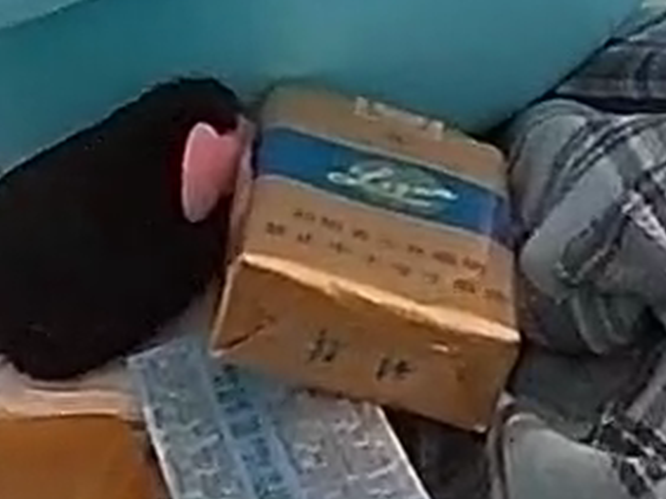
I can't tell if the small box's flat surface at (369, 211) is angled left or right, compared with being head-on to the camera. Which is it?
Right
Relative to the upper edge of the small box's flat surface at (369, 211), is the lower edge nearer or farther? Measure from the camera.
Nearer
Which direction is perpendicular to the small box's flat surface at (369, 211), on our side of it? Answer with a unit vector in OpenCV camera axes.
x=0.28, y=-0.84, z=-0.46
